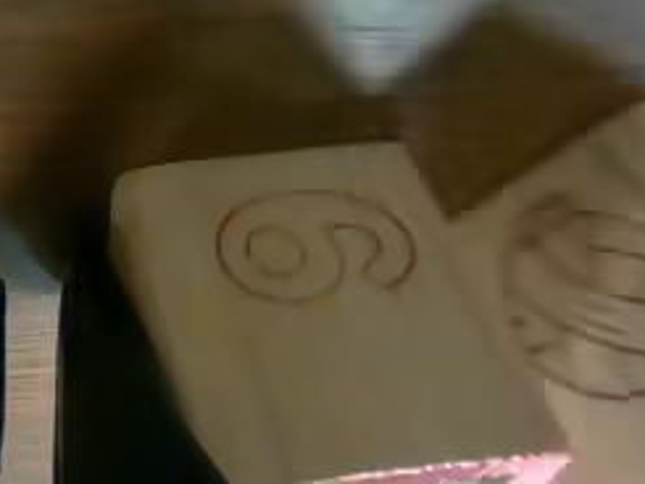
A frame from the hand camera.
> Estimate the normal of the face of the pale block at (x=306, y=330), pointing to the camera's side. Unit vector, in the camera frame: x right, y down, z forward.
[0.32, -0.42, -0.85]
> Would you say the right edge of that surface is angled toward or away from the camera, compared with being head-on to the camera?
away
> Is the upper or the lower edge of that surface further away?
the upper edge
